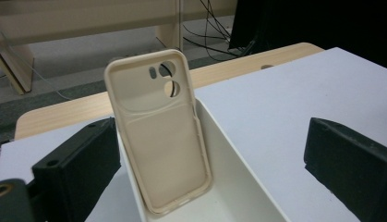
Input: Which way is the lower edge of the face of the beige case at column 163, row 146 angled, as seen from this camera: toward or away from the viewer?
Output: Away
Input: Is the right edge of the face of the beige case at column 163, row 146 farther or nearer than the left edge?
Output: Farther
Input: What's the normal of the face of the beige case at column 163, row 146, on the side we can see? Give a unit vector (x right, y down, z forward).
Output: (0.40, 0.11, -0.91)
